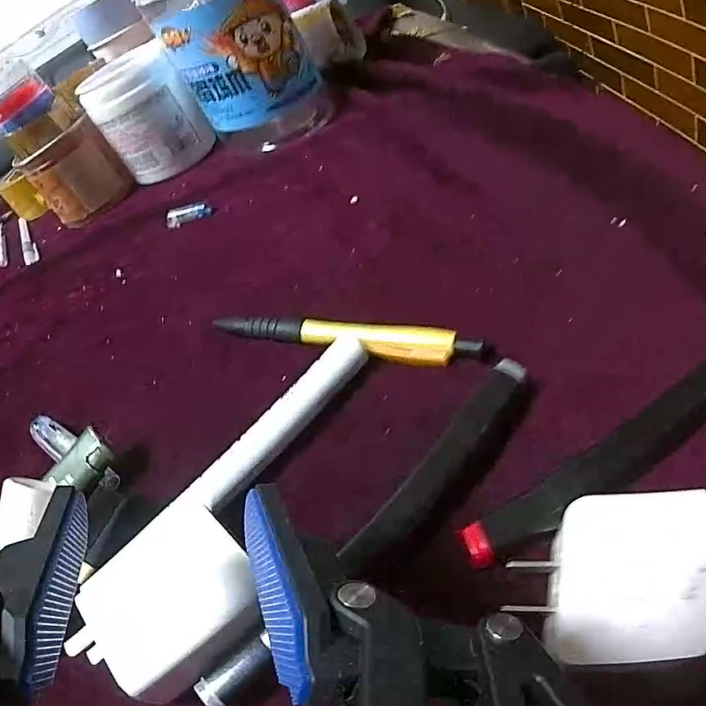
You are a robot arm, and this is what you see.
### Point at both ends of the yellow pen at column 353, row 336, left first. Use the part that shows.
column 213, row 321 and column 490, row 353

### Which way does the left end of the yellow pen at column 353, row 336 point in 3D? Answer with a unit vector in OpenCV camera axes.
x=-0.90, y=-0.12, z=0.41

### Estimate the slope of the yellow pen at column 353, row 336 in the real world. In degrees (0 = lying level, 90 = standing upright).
0°.

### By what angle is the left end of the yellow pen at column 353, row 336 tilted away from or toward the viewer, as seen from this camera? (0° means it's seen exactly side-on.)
27° away.

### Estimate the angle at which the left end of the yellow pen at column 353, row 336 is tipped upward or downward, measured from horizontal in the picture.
7° up.

